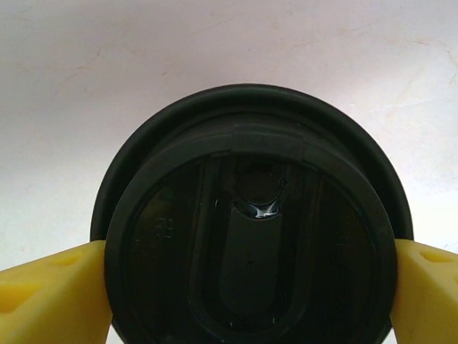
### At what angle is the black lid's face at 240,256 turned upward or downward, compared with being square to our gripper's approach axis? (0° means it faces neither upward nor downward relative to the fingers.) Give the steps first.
Normal (right, down, forward): [-0.03, 0.24, -0.97]
Fingers: [0.05, -0.54, 0.84]
Result: 19° up

